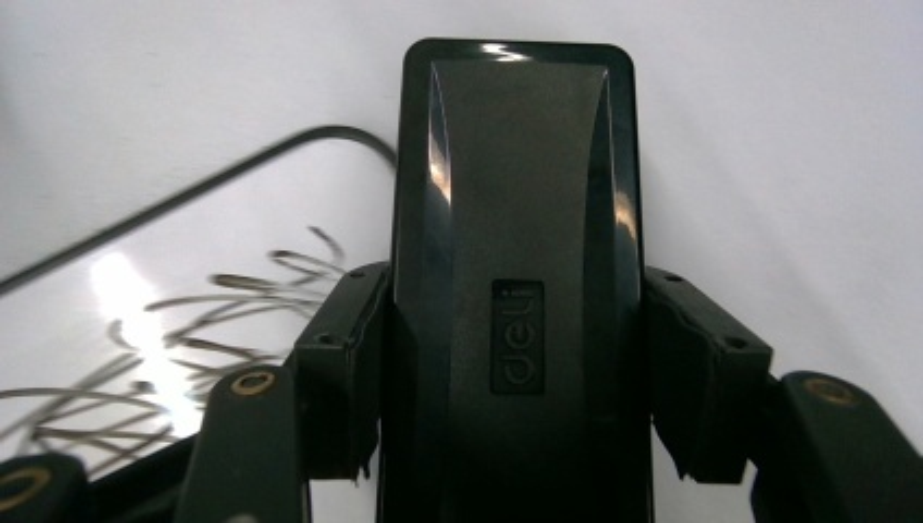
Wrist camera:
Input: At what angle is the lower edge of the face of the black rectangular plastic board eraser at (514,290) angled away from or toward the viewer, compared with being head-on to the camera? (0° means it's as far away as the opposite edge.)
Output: Toward by 5°.
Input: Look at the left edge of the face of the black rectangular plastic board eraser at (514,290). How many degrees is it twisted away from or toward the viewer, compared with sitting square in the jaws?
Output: 0°.
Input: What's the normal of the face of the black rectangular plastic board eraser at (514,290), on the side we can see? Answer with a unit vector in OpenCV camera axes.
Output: x=0.01, y=-0.16, z=-0.99
